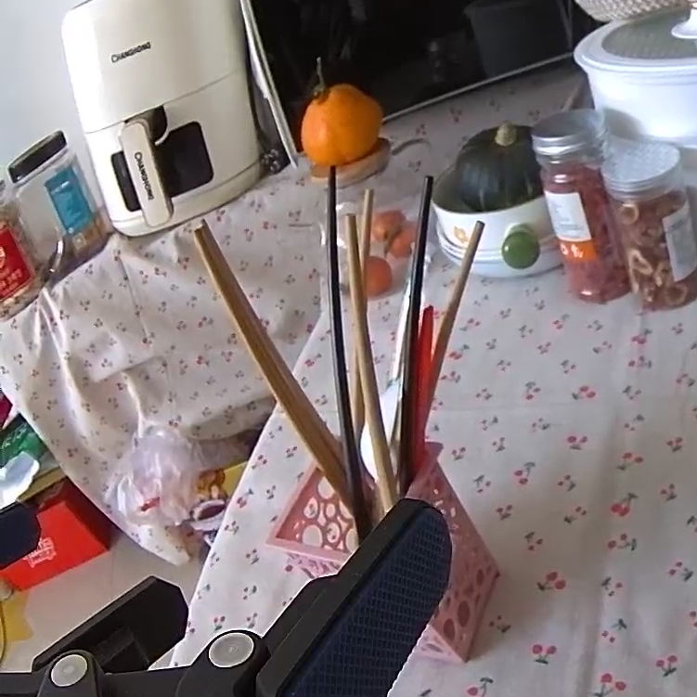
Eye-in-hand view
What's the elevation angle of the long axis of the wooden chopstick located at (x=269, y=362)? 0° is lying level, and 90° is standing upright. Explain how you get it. Ends: lower (x=354, y=492); upper (x=198, y=225)
Axis, upper to lower (right, down, forward): [0.52, 0.84, 0.16]
Up: [-0.42, -0.76, -0.49]
Result: 69 degrees
